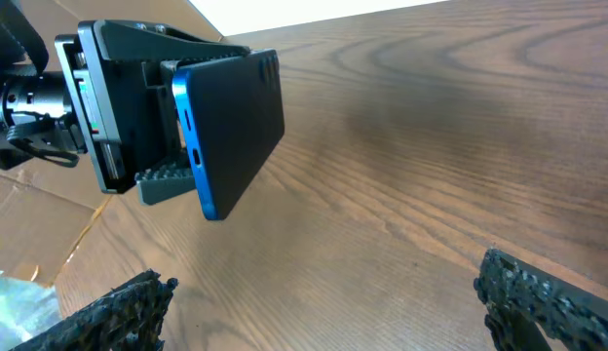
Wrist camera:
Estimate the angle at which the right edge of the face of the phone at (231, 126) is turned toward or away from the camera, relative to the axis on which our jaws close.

Away by 79°.

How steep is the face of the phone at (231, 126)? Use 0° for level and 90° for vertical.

65°.

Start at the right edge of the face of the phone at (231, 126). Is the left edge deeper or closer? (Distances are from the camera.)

Closer.

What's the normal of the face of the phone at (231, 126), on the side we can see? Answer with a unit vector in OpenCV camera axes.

(0.98, 0.03, -0.22)

